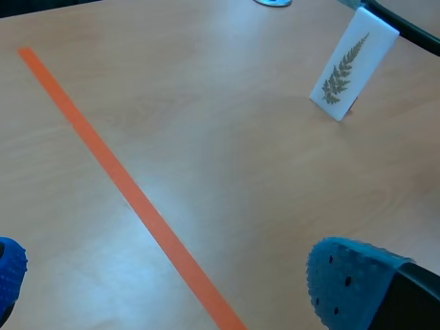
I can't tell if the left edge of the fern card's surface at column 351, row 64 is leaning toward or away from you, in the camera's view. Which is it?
Away.

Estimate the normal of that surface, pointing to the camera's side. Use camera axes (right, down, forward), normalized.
(-0.75, 0.18, -0.63)

